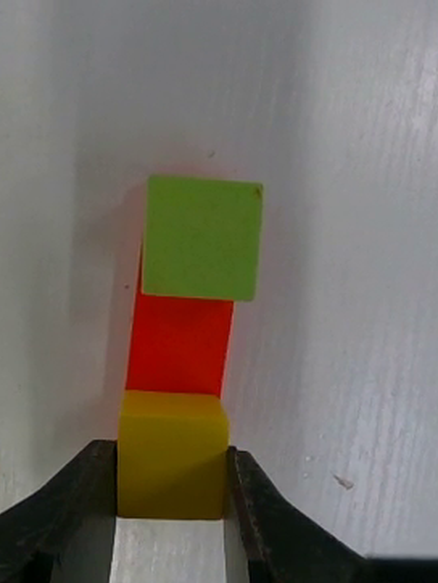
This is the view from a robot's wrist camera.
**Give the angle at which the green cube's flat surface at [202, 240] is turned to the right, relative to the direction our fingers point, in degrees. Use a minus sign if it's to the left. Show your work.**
Normal (right, down, forward): (0.11, 0.10, -0.99)
Fingers: (-0.02, -0.66, 0.75)
Result: 6

